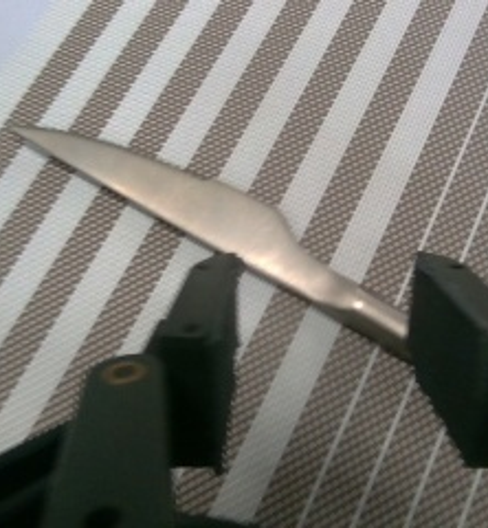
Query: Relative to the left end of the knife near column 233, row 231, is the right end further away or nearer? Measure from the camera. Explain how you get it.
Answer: Ends: right column 421, row 339; left column 24, row 111
Axis, left to right (right, down, forward): x=0.84, y=0.49, z=-0.22
Result: nearer
